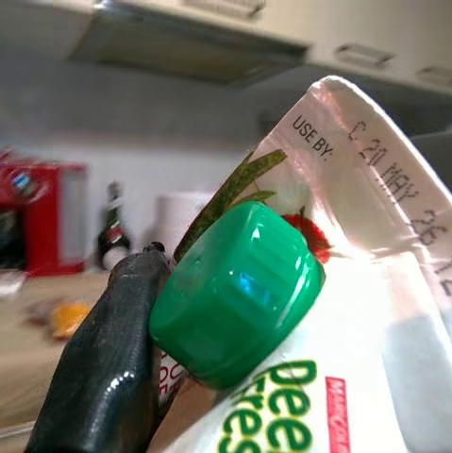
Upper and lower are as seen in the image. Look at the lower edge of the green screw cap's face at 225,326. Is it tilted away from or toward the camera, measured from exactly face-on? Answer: away
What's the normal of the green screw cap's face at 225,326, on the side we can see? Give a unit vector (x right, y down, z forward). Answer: (0.04, 0.17, -0.98)
